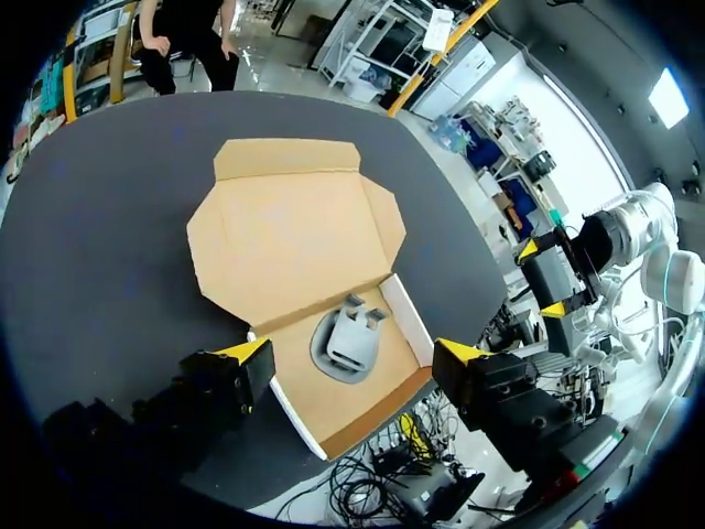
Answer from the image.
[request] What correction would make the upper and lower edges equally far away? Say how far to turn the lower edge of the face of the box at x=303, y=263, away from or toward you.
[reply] turn it 10 degrees away from me
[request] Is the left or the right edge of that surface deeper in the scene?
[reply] right
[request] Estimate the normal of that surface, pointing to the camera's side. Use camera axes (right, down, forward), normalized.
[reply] x=0.61, y=-0.15, z=-0.78
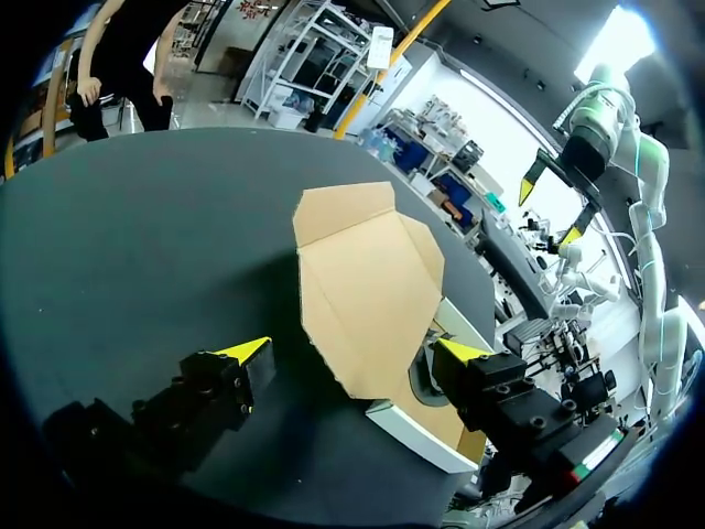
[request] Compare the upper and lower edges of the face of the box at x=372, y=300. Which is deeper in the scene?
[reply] upper
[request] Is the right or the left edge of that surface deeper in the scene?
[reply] right
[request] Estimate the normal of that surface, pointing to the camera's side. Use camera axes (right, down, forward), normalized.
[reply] x=0.71, y=-0.37, z=-0.60
